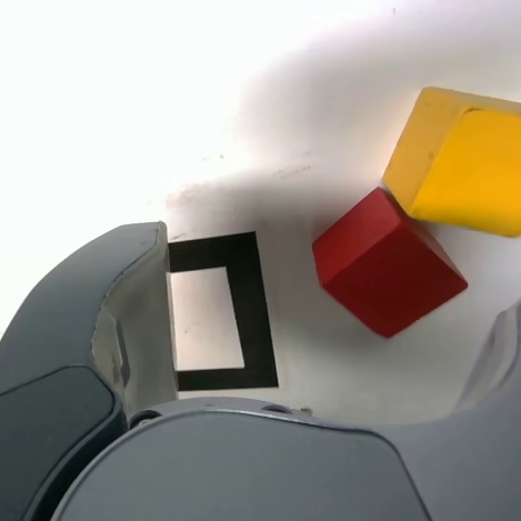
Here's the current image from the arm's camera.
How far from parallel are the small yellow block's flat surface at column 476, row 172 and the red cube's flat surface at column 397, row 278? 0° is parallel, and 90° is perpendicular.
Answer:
1°
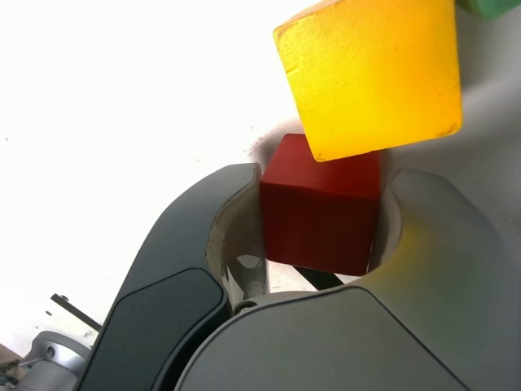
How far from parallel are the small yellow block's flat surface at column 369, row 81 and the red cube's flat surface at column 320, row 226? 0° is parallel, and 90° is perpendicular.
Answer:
5°
